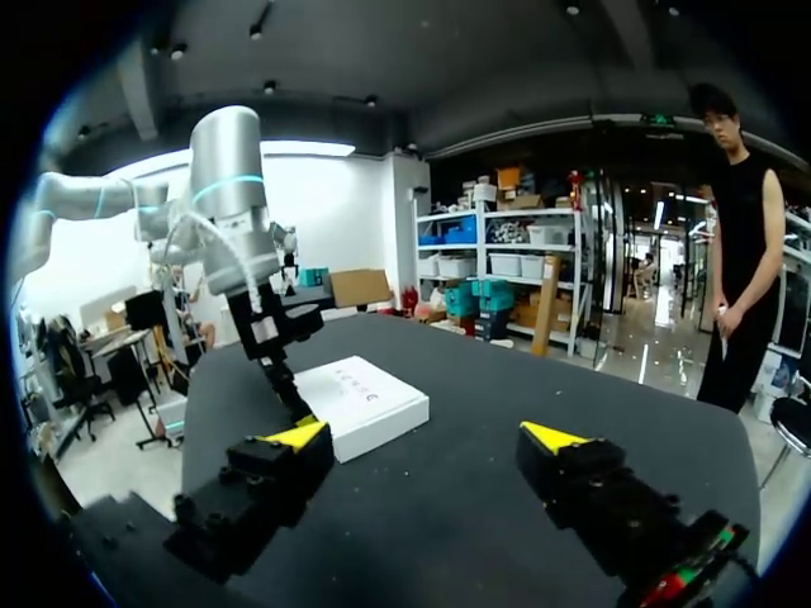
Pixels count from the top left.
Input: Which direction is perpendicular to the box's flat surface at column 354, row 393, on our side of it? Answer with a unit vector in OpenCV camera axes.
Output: [-0.06, -0.98, -0.19]
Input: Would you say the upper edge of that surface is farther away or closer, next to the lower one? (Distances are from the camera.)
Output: farther away
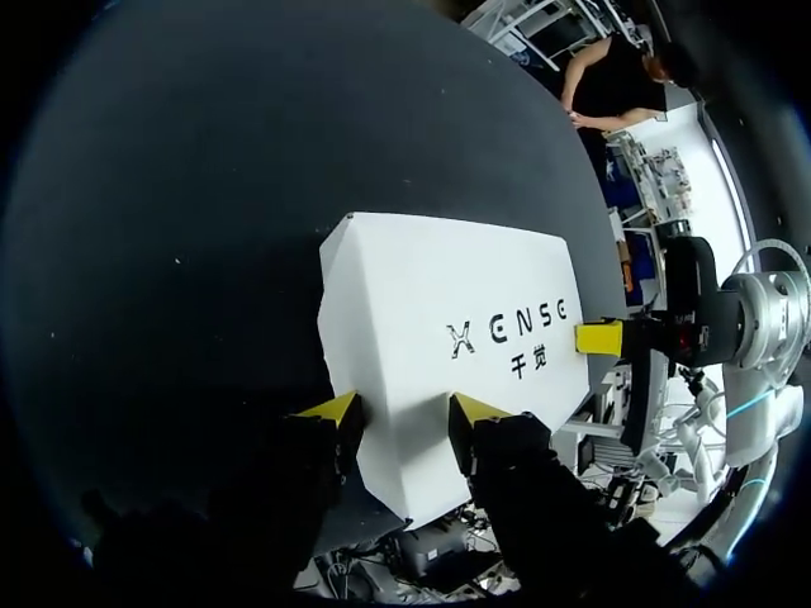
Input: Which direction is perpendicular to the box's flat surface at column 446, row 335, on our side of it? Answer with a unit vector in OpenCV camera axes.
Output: [0.55, -0.12, -0.83]
